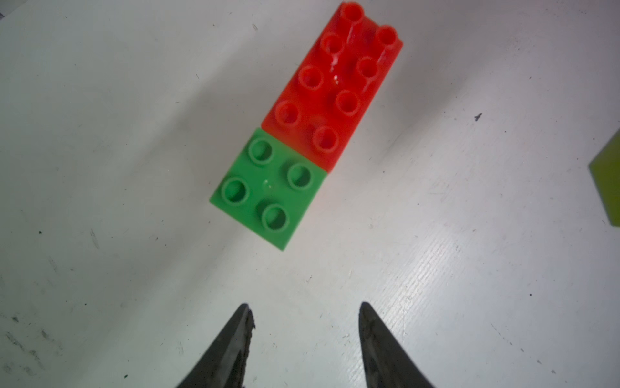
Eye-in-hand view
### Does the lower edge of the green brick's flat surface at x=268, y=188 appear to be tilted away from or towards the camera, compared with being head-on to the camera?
Towards the camera

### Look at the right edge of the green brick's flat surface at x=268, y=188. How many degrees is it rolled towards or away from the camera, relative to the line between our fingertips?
Away from the camera by 3 degrees

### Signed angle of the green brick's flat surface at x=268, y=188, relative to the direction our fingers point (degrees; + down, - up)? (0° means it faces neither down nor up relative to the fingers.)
-36

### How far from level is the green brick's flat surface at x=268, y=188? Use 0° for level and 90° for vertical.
1 degree

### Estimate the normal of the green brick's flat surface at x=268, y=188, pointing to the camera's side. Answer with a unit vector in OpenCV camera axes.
[0.07, -0.15, -0.99]

